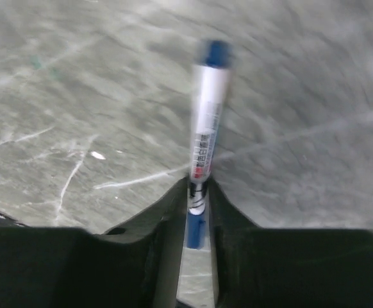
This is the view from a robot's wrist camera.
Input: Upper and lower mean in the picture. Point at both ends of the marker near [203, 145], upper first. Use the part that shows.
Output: [216, 40] and [190, 248]
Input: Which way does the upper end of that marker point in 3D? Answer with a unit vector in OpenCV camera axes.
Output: [0.06, -0.79, -0.61]
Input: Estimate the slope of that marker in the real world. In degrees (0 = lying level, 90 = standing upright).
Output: 4 degrees
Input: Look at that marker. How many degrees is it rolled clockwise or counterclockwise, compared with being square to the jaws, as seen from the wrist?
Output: Clockwise by 7 degrees
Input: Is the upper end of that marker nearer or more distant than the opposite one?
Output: Nearer
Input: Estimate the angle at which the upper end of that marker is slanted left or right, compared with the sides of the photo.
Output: Right by 7 degrees
